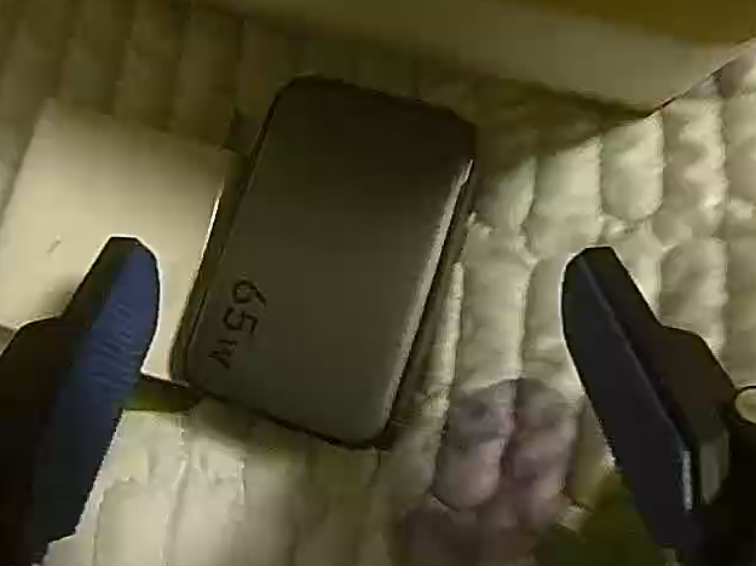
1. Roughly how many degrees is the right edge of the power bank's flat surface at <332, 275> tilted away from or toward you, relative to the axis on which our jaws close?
toward by 7 degrees
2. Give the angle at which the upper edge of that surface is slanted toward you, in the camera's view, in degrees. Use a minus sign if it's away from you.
-4
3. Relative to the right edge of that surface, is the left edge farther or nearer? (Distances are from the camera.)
farther
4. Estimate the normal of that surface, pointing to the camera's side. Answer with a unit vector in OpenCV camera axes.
[-0.10, -0.07, -0.99]
